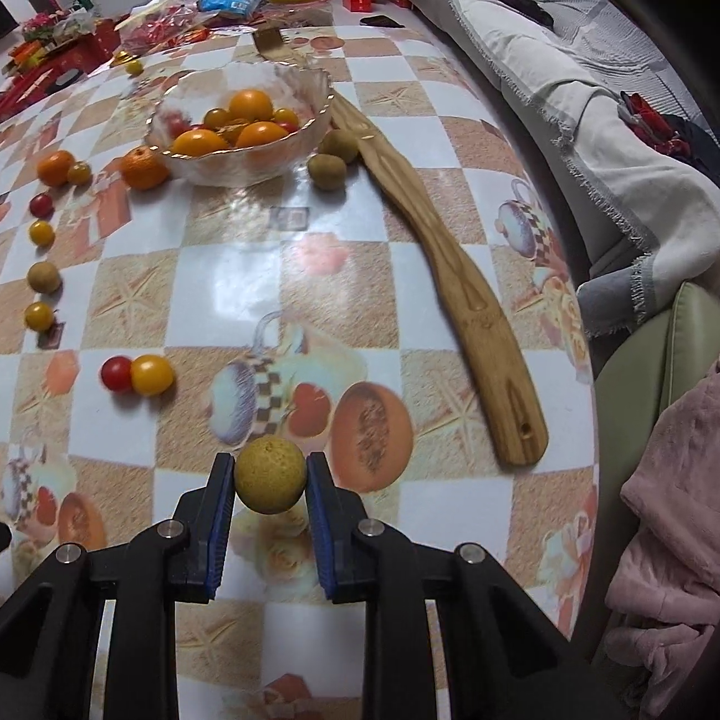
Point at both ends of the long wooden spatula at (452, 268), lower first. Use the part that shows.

(528, 465) and (329, 97)

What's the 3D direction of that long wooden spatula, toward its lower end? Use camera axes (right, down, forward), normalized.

(0.34, 0.92, -0.22)

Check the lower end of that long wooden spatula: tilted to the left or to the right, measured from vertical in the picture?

Right.

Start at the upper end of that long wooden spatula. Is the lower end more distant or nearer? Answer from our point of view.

Nearer.

